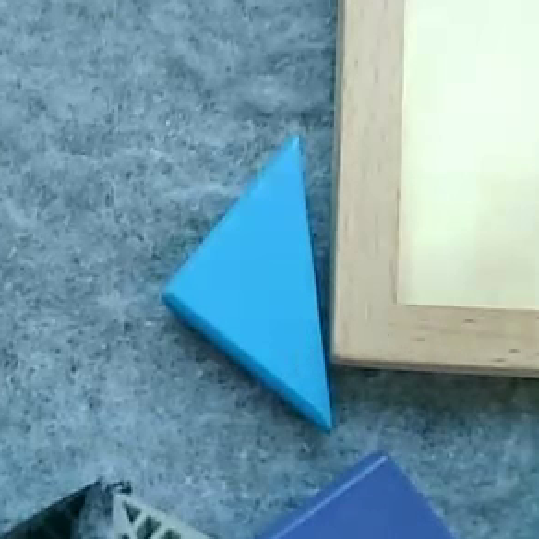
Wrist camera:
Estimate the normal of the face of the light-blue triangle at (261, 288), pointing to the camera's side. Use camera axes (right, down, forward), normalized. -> x=0.05, y=-0.26, z=-0.96
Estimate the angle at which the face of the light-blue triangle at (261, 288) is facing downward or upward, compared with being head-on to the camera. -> 14° upward
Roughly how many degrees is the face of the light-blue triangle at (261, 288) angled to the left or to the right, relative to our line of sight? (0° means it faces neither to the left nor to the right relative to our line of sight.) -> 2° to the right
